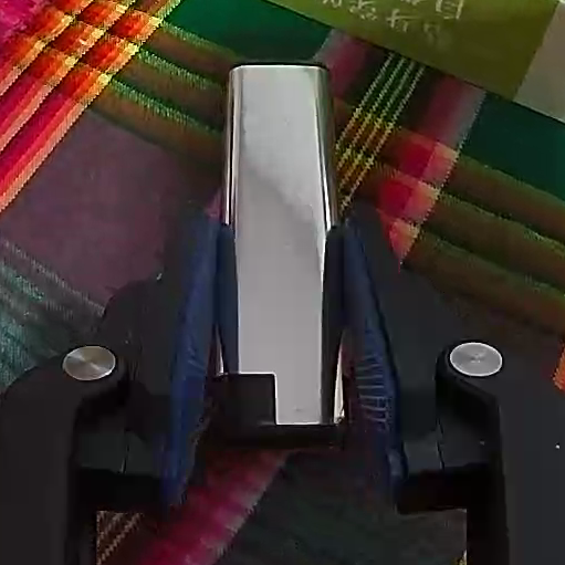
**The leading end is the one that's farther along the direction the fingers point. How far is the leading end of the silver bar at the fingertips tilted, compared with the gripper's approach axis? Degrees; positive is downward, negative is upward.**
-38

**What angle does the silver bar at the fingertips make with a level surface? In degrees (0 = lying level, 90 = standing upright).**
0°

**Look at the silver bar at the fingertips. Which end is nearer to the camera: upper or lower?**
lower

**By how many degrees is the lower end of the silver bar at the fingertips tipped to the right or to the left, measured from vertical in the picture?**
2° right

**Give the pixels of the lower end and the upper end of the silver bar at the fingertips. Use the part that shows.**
(285, 437) and (271, 64)

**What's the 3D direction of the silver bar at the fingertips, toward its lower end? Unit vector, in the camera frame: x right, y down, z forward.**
(0.04, 0.95, -0.32)

